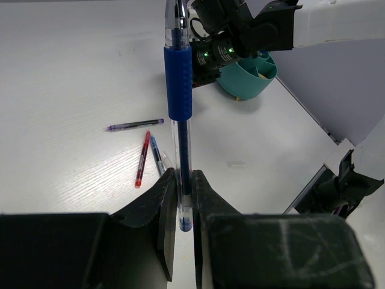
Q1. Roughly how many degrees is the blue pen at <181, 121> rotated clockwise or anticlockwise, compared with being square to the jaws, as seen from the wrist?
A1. 0°

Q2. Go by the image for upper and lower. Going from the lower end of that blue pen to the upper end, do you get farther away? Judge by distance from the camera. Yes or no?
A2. no

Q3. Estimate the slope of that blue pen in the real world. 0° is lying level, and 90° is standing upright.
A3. 59°

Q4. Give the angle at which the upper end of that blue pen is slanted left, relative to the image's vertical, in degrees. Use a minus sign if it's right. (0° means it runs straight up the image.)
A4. 3

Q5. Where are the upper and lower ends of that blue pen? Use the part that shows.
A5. <176, 0> and <186, 231>

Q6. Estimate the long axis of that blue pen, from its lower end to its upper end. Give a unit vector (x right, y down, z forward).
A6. x=-0.01, y=-0.80, z=-0.60

